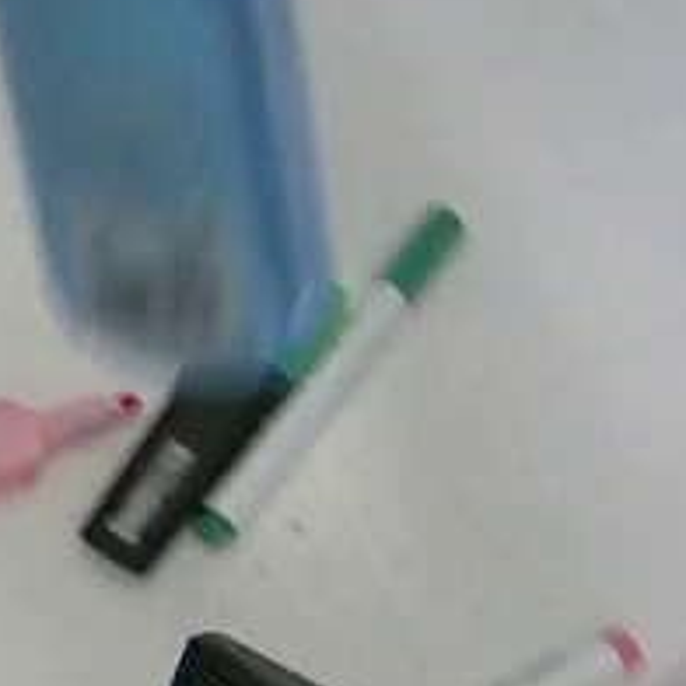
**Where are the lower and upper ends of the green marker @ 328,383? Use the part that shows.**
208,542 and 456,213

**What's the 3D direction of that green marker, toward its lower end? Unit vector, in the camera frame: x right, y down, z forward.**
x=-0.53, y=0.75, z=-0.39

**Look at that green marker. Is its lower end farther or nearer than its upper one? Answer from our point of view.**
nearer

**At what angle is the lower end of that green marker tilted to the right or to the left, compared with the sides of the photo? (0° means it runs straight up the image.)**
37° left

